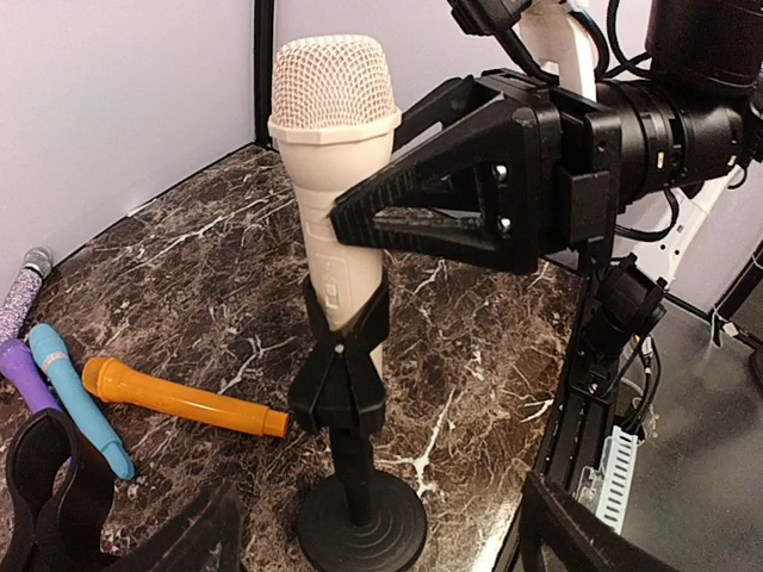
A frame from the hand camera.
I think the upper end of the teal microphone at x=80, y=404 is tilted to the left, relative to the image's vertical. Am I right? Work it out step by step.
Ends: upper x=37, y=325; lower x=131, y=478
Result: yes
